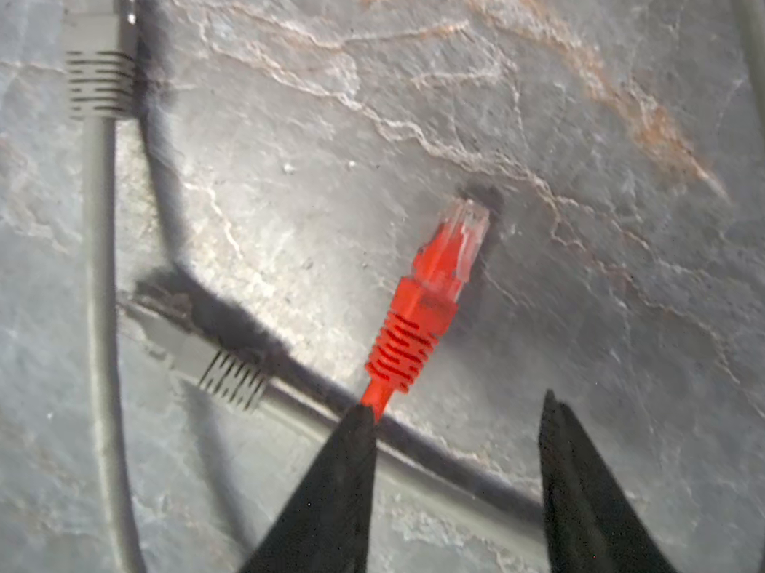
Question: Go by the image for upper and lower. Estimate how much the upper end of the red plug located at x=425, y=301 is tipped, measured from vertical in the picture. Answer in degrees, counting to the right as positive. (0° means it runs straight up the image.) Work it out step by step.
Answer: Ends: upper x=474, y=201; lower x=370, y=414
Result: 26

